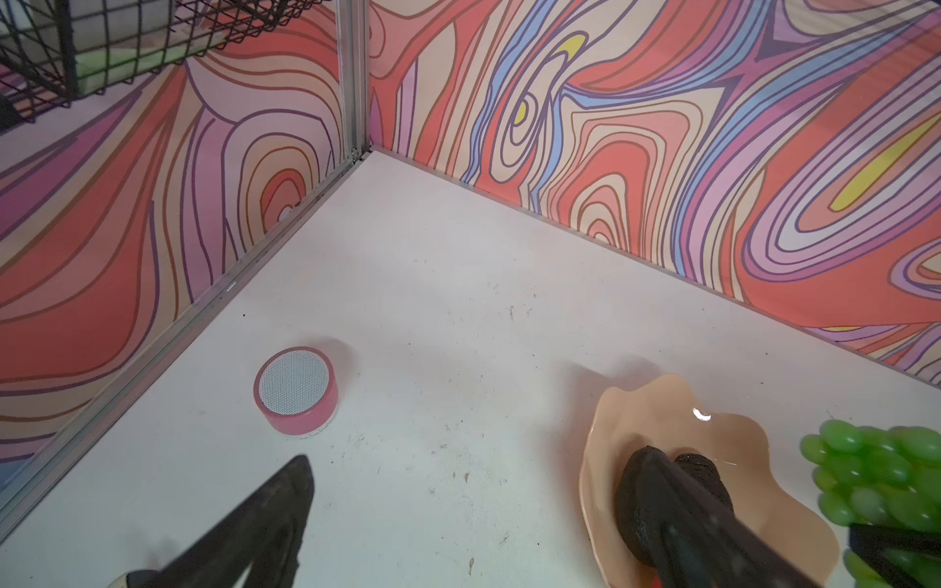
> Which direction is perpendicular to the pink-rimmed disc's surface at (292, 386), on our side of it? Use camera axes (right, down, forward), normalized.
[0.26, -0.56, -0.79]
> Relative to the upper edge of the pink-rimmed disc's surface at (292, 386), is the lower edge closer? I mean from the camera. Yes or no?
yes
